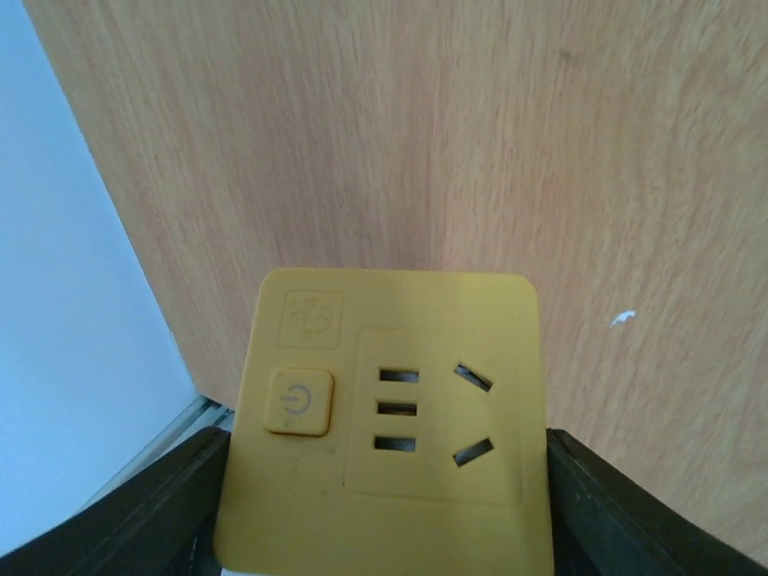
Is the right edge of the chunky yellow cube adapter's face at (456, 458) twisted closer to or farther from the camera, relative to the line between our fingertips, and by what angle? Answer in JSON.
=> {"direction": "closer", "degrees": 3}
